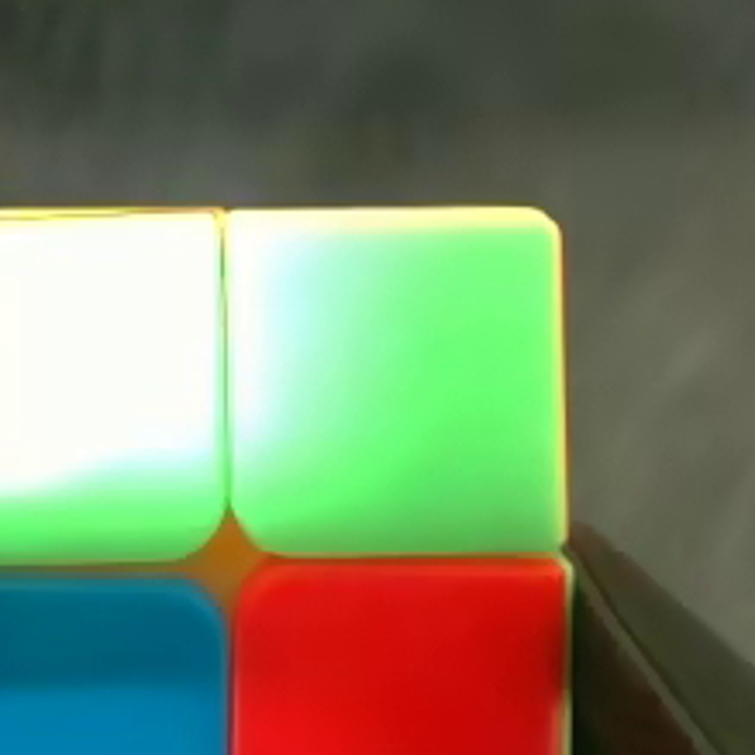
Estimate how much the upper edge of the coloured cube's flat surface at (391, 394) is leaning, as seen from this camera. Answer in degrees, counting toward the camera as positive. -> 2
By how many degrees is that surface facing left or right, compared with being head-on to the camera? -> right by 10 degrees
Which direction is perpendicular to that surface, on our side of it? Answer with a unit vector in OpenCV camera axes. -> (0.16, 0.02, -0.99)
